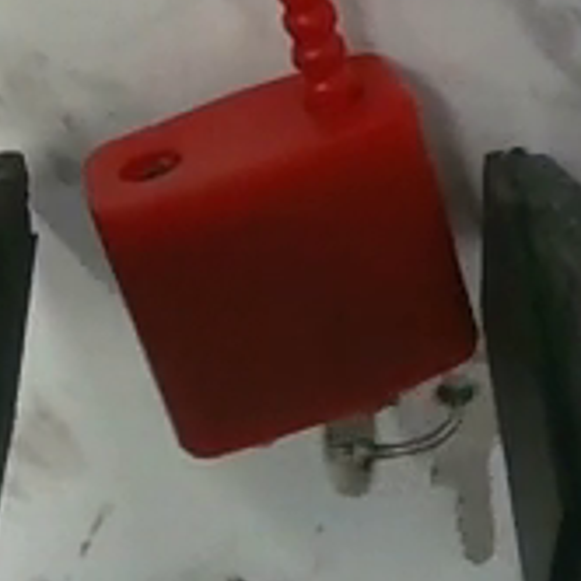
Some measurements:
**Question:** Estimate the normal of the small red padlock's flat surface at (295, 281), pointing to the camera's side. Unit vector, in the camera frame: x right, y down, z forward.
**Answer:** [0.12, 0.47, -0.88]

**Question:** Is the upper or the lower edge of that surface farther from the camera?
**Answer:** lower

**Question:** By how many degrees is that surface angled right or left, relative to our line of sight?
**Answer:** 8° right

